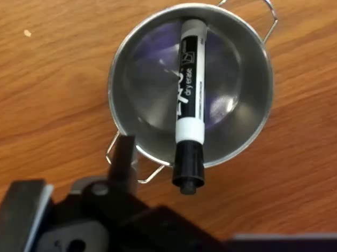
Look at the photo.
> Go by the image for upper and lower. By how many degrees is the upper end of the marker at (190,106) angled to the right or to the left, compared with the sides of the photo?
To the right by 2°
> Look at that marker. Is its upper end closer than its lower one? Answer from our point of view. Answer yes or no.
No
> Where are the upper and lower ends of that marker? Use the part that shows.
(193,19) and (188,194)
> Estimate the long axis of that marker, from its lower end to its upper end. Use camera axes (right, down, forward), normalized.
[0.05, -0.93, 0.36]
